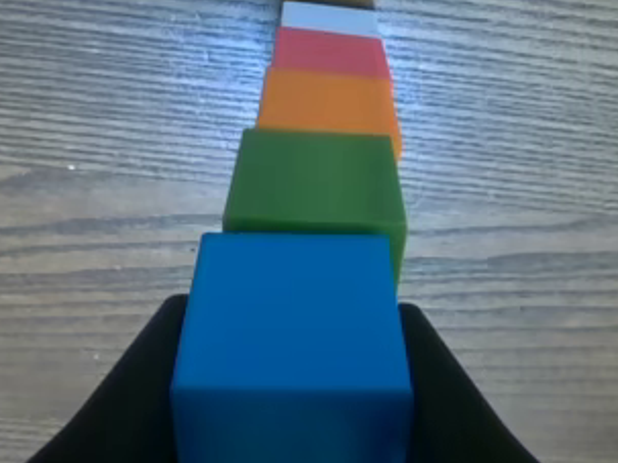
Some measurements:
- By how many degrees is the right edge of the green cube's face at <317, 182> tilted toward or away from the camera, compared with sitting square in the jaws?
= Away by 1 degree.
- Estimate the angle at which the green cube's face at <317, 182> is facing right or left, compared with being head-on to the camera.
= Right by 5 degrees.
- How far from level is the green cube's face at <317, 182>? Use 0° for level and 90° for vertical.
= 84 degrees.
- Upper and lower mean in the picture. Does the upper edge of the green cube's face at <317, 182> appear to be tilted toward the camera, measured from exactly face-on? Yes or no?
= No.
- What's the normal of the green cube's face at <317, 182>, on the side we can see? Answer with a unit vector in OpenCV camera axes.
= [0.05, -0.74, -0.68]
